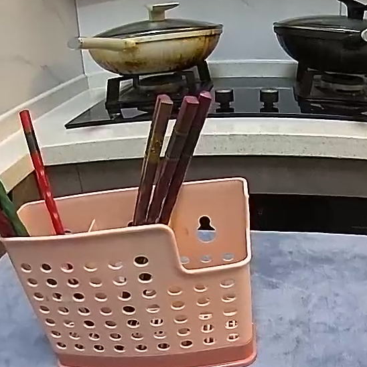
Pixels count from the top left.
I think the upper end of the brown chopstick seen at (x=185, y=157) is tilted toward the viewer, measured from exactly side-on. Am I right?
yes
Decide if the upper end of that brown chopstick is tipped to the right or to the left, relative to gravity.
to the right
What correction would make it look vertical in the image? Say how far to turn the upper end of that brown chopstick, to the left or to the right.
turn it 20 deg to the left
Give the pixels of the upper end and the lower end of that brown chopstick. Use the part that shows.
(x=210, y=92) and (x=161, y=223)
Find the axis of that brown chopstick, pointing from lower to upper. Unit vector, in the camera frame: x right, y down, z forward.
(0.27, -0.75, -0.60)
